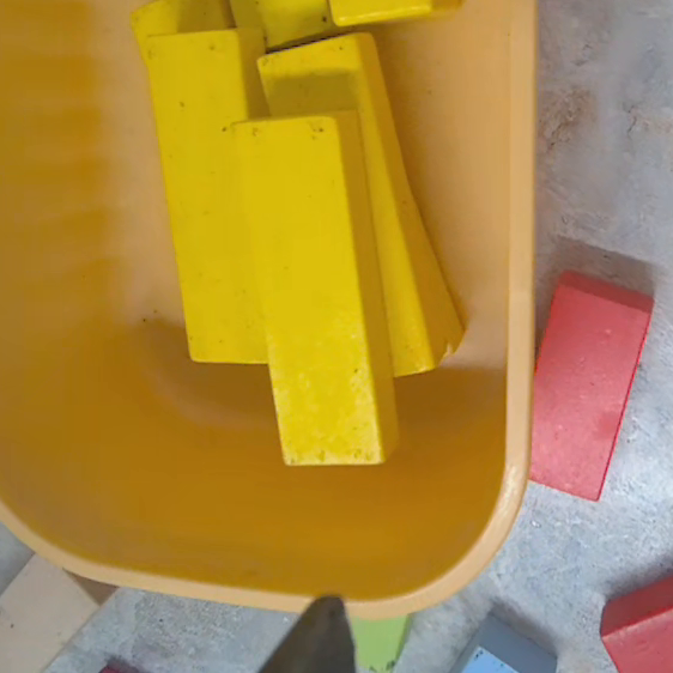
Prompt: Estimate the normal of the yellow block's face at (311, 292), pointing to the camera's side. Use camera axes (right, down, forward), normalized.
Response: [-0.37, 0.37, -0.85]

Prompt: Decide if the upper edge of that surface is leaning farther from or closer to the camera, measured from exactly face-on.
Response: closer

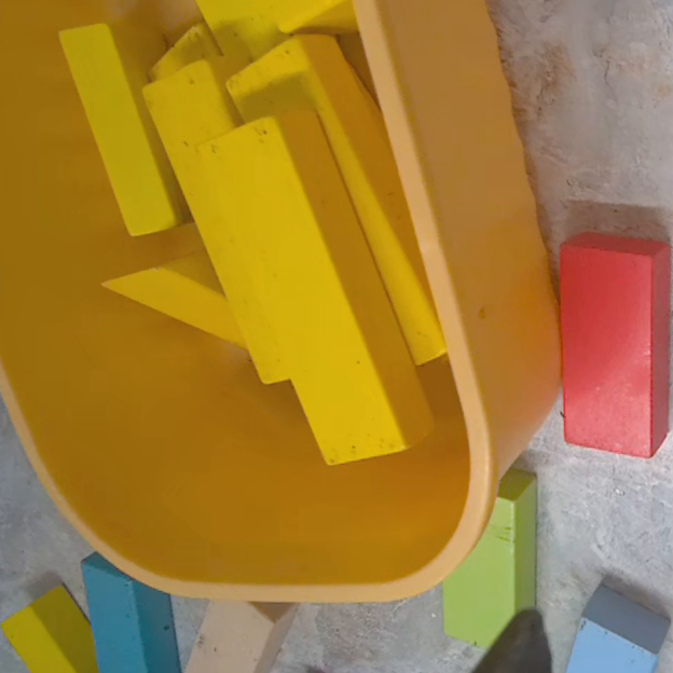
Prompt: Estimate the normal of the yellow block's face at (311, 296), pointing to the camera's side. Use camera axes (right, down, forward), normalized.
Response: [-0.65, 0.36, -0.67]

